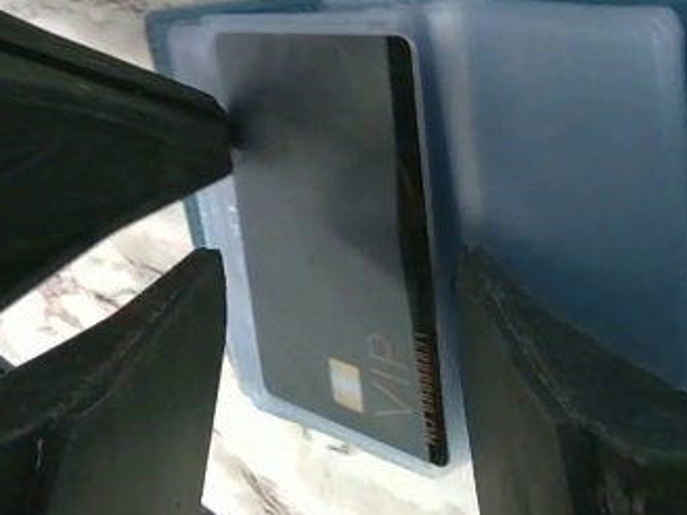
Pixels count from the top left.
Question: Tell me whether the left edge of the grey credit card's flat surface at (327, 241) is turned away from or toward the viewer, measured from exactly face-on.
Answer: away from the viewer

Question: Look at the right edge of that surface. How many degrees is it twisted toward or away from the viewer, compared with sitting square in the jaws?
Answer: 39 degrees toward the viewer

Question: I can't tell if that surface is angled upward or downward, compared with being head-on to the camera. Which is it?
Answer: downward

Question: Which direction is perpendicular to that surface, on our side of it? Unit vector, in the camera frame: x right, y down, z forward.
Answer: x=-0.65, y=0.35, z=-0.67

